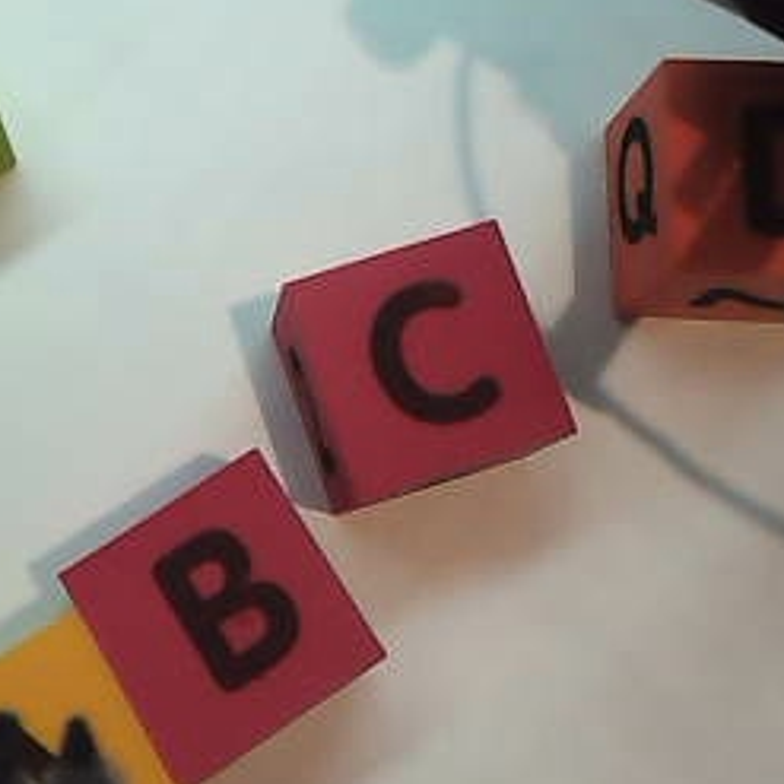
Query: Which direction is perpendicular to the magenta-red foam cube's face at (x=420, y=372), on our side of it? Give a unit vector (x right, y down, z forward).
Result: x=0.11, y=-0.14, z=-0.98
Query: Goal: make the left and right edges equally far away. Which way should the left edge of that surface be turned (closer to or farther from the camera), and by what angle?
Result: Turn it farther from the camera by 8 degrees.
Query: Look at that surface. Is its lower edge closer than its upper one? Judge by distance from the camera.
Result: Yes.
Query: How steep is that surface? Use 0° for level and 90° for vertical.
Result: 1 degree.
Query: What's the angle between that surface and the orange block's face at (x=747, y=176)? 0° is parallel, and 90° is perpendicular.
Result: 1 degree.
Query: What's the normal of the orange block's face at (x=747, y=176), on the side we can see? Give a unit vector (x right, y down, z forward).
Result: x=0.09, y=-0.14, z=-0.99
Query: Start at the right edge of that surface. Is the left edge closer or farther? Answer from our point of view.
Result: Closer.
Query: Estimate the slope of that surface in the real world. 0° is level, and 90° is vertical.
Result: 2 degrees.
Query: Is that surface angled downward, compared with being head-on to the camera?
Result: No.
